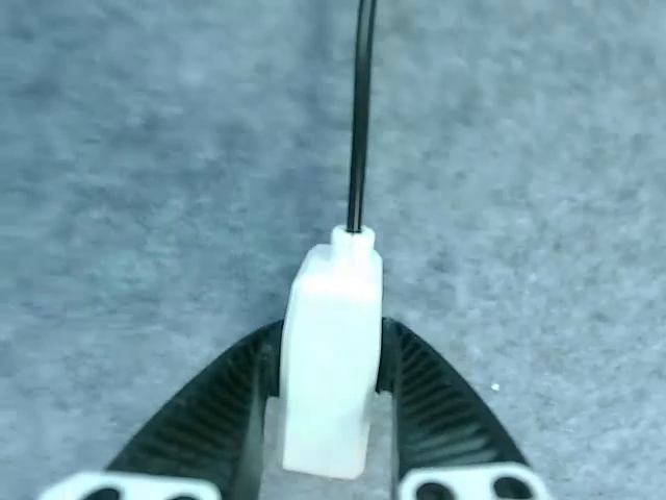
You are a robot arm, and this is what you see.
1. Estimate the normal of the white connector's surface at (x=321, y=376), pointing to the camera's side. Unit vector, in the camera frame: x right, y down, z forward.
[-0.10, 0.16, -0.98]
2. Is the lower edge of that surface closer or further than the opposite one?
further
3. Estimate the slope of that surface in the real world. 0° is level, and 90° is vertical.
11 degrees
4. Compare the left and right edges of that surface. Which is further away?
the left edge
